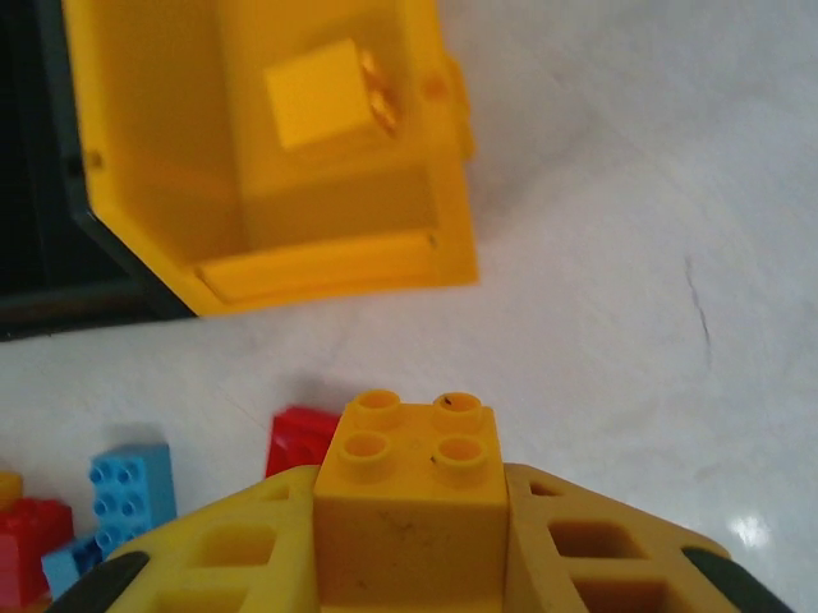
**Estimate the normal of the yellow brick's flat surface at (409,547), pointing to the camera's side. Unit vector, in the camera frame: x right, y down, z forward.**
x=-0.06, y=0.23, z=-0.97

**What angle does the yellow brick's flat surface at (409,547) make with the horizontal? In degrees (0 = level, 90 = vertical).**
13 degrees

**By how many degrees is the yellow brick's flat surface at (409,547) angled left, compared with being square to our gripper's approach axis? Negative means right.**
3

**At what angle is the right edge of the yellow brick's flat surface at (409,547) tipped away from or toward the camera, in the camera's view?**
Toward by 4 degrees

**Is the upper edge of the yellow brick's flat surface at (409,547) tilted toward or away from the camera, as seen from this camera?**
Toward

